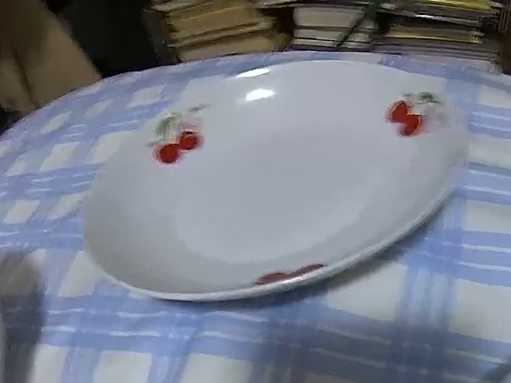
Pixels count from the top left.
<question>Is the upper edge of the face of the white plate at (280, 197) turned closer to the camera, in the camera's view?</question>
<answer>no</answer>
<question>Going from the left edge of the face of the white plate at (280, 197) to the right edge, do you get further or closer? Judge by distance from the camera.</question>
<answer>closer</answer>
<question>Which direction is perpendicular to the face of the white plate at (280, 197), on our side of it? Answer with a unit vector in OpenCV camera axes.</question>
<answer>(-0.25, -0.73, -0.64)</answer>
